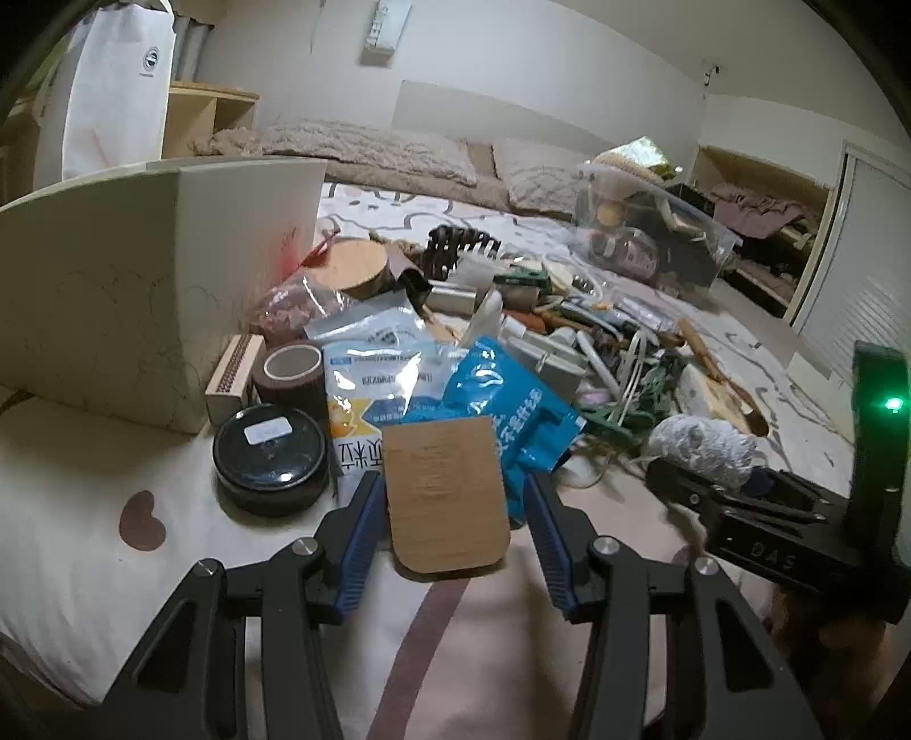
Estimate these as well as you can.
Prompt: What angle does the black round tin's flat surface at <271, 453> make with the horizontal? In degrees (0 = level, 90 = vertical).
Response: 2 deg.

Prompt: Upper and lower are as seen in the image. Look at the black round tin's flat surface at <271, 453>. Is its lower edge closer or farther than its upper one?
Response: Closer.

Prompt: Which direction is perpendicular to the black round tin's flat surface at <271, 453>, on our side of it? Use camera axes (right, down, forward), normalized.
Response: [0.20, -0.78, -0.59]

